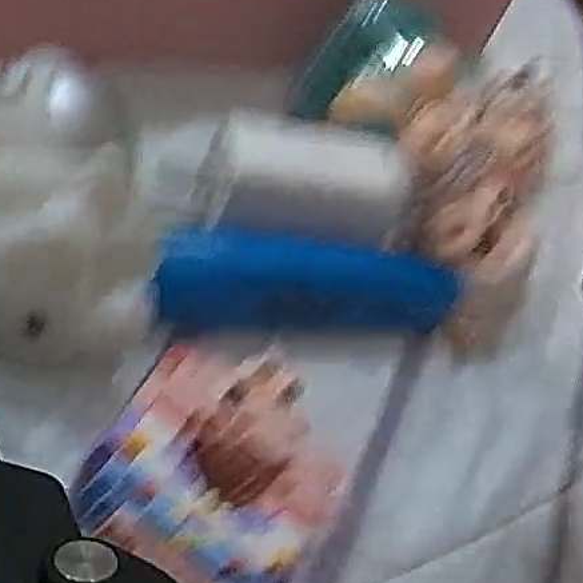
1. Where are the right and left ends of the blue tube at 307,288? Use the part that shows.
462,298 and 150,276
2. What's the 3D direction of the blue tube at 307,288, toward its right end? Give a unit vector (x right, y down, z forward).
[0.88, 0.07, 0.47]
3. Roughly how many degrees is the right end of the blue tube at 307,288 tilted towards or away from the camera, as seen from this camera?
31° away from the camera
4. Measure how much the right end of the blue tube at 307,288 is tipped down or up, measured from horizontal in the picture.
4° down
